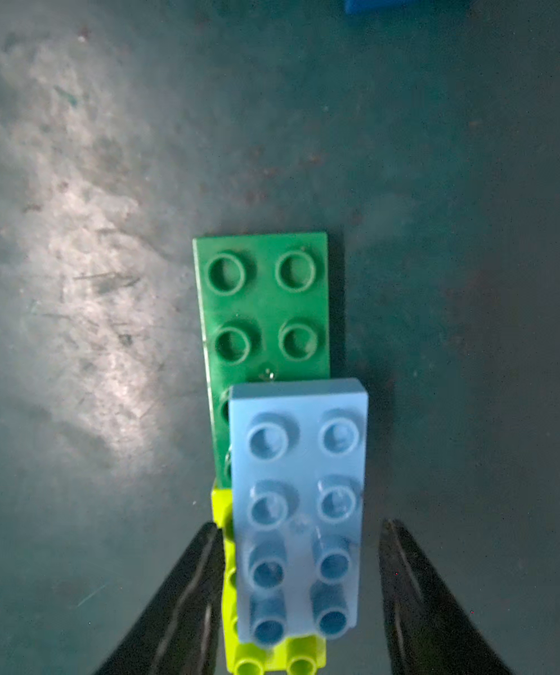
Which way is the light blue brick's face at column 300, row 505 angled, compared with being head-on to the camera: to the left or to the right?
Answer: right
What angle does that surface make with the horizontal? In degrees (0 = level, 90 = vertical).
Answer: 7°
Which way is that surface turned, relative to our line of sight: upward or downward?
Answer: down
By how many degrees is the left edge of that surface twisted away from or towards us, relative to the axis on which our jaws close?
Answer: 8° towards
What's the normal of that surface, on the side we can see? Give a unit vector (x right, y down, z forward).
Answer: x=0.11, y=0.19, z=-0.98
